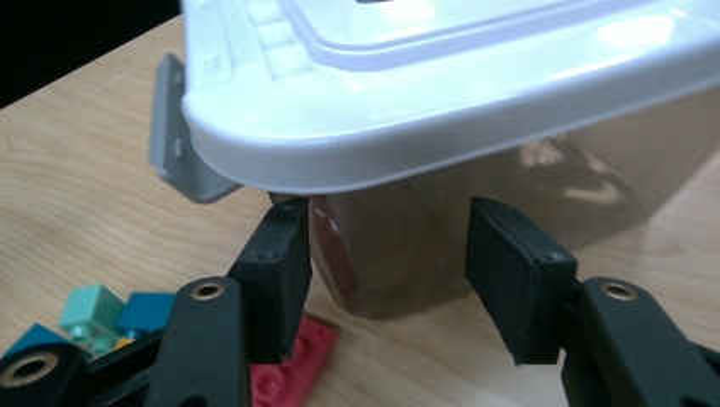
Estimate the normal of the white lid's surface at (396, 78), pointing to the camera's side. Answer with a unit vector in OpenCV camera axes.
[-0.09, -0.63, -0.77]
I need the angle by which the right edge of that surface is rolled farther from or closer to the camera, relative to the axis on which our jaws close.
closer to the camera by 6°
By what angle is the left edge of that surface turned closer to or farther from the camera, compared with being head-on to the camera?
farther from the camera by 3°
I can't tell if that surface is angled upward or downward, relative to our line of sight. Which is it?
upward
